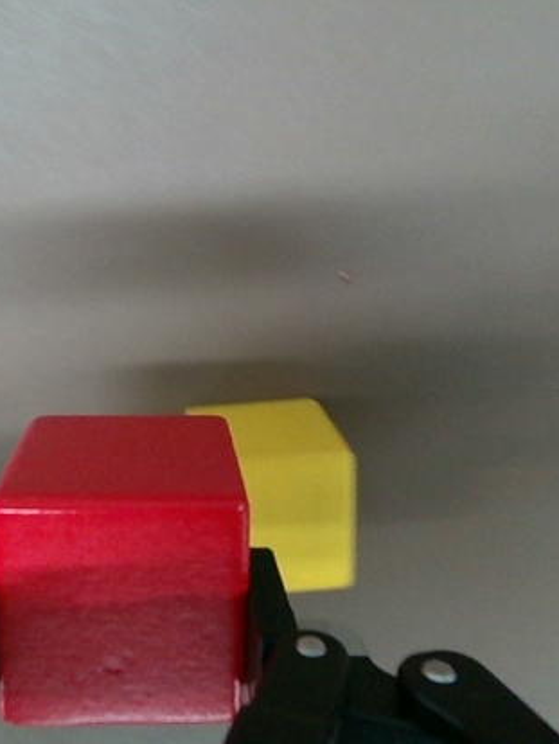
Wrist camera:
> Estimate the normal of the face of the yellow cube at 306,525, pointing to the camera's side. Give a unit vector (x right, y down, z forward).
(0.24, 0.23, -0.94)
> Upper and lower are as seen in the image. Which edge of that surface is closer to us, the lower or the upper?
upper
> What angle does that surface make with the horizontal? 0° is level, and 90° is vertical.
6°
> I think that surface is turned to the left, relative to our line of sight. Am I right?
no
